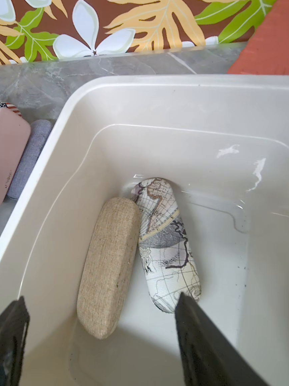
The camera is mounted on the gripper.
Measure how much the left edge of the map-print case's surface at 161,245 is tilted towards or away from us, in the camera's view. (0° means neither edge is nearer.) 3 deg away from us.
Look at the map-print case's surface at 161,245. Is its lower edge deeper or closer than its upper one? Closer.
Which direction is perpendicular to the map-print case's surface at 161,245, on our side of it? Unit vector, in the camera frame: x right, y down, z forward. [-0.12, -0.41, -0.90]
